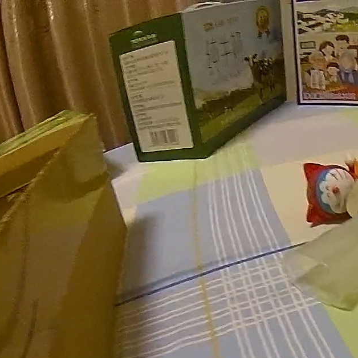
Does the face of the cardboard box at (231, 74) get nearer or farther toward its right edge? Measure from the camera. farther
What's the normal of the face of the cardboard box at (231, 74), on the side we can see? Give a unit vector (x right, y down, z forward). (0.79, 0.00, -0.62)
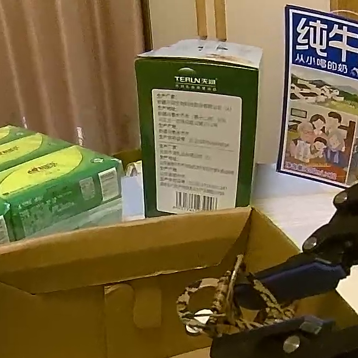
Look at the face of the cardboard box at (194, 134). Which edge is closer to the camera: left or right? right
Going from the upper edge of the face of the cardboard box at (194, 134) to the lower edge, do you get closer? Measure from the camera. no
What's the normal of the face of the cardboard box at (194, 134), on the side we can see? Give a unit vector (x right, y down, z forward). (-0.23, 0.39, -0.89)
